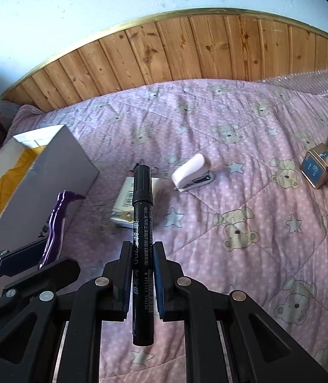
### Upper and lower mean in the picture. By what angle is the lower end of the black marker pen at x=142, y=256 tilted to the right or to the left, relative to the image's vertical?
1 degree right

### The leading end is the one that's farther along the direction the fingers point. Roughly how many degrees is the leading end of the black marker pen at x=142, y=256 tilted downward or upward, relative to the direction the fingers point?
46 degrees up

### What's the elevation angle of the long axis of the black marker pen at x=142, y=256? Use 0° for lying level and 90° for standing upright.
4 degrees

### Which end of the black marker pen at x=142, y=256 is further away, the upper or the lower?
upper

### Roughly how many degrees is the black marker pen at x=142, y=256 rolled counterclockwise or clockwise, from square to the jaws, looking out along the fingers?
1 degree CCW

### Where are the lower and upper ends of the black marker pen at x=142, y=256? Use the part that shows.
x=143, y=345 and x=141, y=165

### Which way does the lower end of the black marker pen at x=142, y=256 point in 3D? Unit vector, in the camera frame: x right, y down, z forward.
[0.07, 0.85, -0.52]

